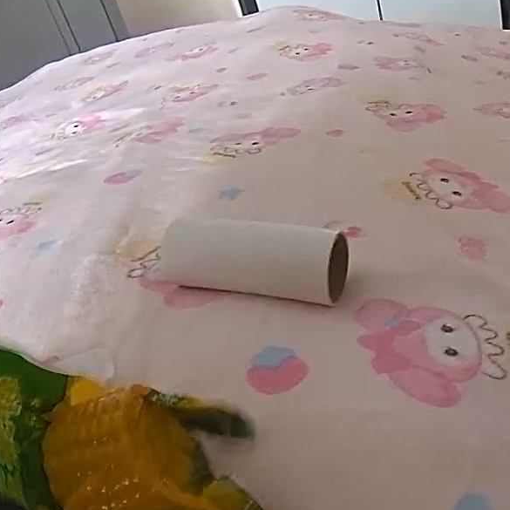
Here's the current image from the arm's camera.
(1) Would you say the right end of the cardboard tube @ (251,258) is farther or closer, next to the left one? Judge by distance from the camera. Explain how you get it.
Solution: Ends: right (347,274); left (155,249)
Axis, left to right (right, down, forward): [0.90, 0.11, -0.41]
Result: Closer
